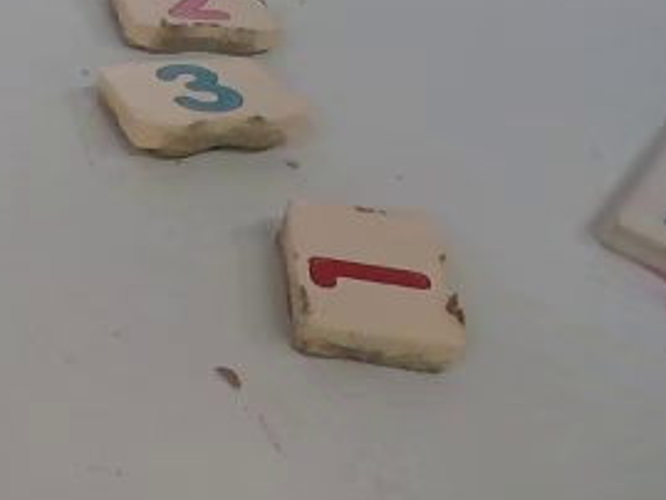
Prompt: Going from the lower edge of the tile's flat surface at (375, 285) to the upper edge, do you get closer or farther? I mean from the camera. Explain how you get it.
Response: Normal (right, down, forward): (0.29, -0.79, -0.53)
Result: Farther

